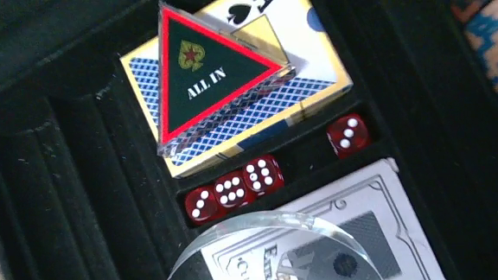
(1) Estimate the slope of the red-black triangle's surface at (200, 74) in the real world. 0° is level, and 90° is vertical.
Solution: 2 deg
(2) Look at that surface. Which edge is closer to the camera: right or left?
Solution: the right edge
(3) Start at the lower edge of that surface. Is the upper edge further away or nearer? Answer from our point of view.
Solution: further away
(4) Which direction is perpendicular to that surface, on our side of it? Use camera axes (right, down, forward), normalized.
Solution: (-0.21, -0.19, -0.96)
